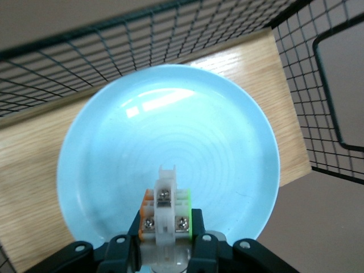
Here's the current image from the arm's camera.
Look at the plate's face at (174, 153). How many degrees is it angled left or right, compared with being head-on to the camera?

8 deg right

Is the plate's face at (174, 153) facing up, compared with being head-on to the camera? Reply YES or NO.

NO

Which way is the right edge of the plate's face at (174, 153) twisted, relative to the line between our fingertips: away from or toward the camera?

away from the camera

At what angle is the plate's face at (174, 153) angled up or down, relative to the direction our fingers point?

2 deg down

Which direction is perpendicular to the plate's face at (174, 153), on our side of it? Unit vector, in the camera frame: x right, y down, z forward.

(0.16, 0.10, -0.98)

